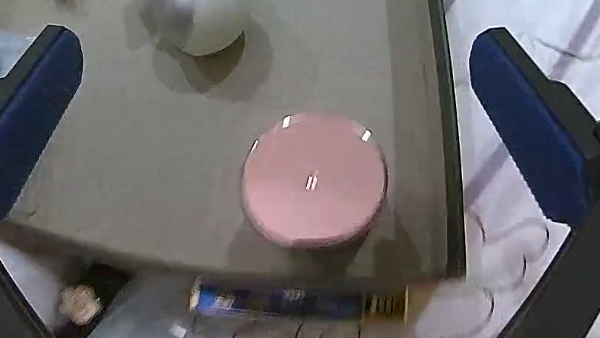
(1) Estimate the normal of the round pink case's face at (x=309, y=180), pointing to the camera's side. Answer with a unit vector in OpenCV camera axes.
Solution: (-0.12, -0.17, -0.98)
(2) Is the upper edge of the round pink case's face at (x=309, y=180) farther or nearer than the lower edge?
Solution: Farther.
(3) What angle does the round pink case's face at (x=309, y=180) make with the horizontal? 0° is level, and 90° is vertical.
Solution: 2 deg.
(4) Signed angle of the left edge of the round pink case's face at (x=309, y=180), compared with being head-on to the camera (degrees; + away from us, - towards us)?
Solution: 6
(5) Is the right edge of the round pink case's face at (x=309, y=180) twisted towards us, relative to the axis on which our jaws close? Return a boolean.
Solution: True
